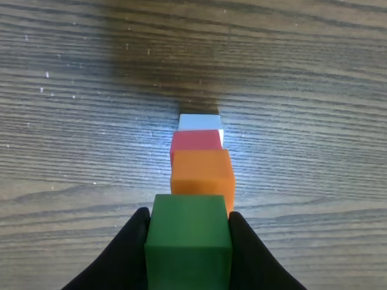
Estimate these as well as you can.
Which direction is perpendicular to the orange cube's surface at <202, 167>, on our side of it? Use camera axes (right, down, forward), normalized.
x=-0.02, y=-0.86, z=-0.51
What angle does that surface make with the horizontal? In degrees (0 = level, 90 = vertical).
83°
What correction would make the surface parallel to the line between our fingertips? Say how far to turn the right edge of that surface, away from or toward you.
Turn it 3° away from me
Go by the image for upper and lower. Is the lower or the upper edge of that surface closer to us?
Lower
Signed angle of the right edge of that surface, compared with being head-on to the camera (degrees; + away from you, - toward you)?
0
